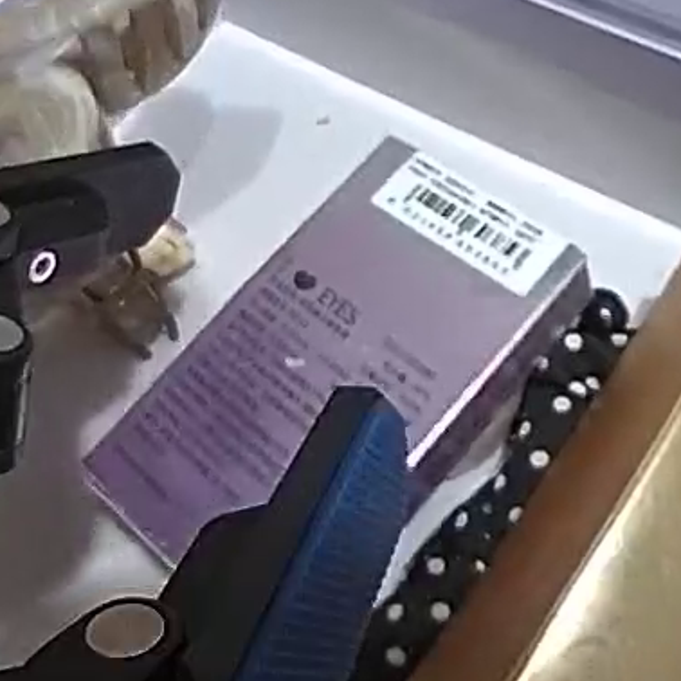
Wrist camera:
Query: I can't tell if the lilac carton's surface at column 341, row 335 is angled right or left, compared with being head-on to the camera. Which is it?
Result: Left
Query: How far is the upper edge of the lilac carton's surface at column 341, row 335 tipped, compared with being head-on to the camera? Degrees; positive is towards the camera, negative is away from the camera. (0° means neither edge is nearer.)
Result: -27
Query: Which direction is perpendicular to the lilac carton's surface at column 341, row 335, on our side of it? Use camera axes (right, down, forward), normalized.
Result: (-0.29, -0.44, -0.85)
